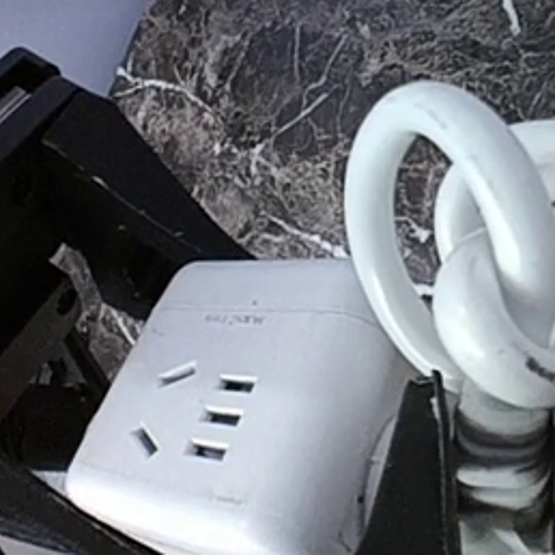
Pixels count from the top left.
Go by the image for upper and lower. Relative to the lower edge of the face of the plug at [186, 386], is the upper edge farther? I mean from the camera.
Yes
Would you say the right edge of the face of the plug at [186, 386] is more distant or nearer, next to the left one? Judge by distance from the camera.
Nearer
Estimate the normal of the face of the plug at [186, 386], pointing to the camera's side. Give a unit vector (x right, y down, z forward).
[-0.50, -0.62, -0.60]
